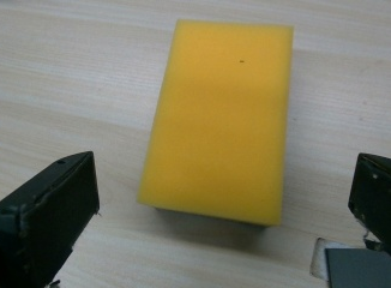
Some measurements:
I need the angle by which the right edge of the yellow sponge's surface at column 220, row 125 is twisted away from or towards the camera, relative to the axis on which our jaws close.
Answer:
7 deg towards the camera
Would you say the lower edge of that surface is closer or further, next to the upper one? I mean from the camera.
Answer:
closer
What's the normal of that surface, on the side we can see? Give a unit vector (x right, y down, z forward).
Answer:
x=-0.13, y=-0.29, z=-0.95
